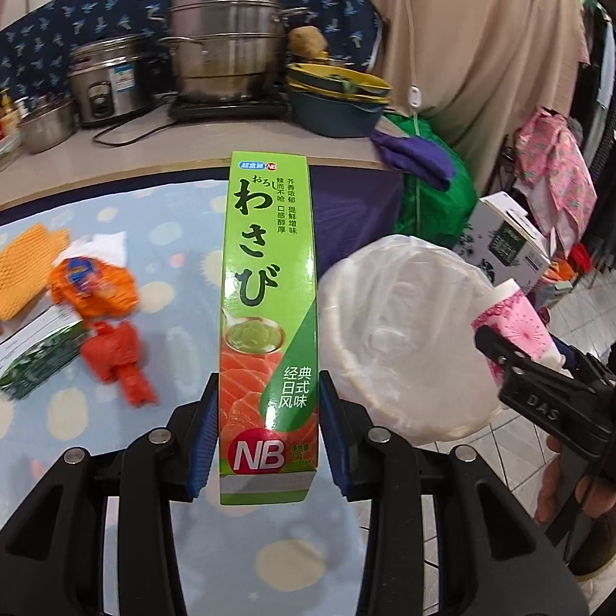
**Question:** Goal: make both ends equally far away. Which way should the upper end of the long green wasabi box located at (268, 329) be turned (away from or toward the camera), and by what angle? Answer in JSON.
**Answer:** {"turn": "toward", "degrees": 13}

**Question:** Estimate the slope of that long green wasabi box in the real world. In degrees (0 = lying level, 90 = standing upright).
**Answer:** 22°

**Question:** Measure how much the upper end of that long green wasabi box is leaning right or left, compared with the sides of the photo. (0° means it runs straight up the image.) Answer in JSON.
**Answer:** {"direction": "right", "degrees": 1}

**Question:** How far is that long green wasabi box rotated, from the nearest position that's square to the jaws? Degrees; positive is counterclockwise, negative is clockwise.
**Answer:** 0

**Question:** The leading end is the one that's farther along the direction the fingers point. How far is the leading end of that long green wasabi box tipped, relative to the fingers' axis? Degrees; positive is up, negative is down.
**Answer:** 60

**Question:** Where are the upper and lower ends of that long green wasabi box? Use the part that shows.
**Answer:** (269, 150) and (266, 506)

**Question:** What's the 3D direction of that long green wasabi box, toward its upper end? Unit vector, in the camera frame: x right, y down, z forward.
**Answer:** [-0.02, -0.97, 0.23]

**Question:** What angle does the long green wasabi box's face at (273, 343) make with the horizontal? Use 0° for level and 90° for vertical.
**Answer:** 23°

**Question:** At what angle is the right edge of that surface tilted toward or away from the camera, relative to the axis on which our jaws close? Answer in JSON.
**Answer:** {"direction": "away", "degrees": 9}

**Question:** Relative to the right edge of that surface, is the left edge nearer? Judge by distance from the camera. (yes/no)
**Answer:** yes

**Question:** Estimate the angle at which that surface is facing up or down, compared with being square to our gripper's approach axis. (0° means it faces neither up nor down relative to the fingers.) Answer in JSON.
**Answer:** {"direction": "up", "degrees": 30}

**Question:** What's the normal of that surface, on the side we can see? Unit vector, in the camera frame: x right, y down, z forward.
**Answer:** [0.29, -0.22, -0.93]

